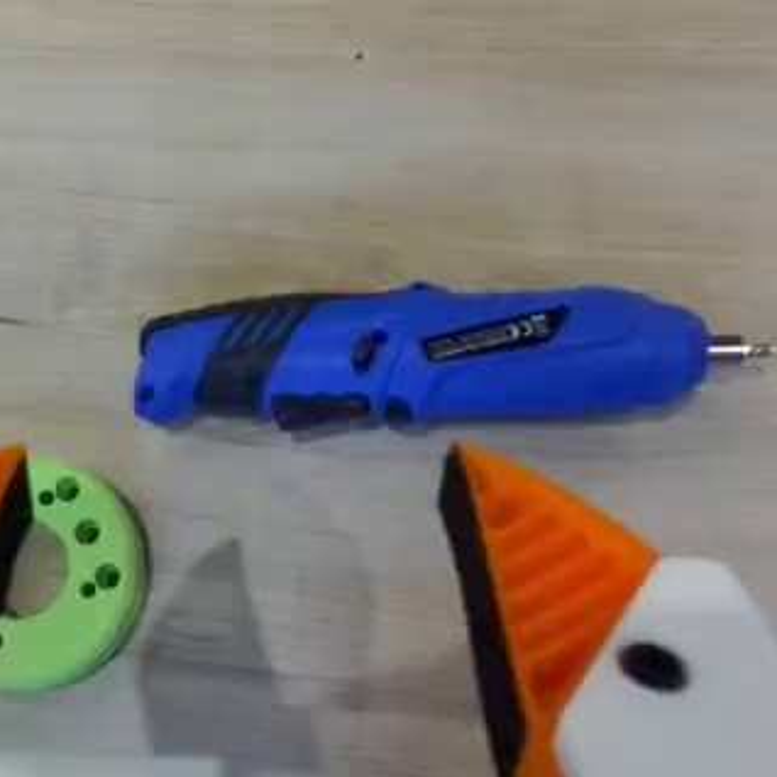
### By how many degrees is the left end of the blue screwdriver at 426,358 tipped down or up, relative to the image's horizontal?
down by 2°

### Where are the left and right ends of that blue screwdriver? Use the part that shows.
134,368 and 770,346

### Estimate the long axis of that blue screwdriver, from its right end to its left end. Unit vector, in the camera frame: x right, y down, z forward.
[-1.00, 0.02, 0.02]

